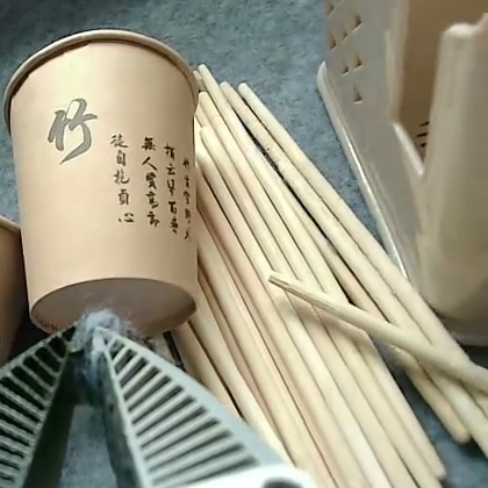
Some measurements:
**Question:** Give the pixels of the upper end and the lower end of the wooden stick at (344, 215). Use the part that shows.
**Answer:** (240, 85) and (461, 362)

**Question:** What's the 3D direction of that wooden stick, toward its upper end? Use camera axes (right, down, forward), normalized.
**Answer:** [-0.42, -0.73, 0.54]

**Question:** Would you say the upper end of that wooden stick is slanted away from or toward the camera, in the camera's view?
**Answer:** Away.

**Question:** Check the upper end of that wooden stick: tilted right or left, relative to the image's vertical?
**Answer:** Left.

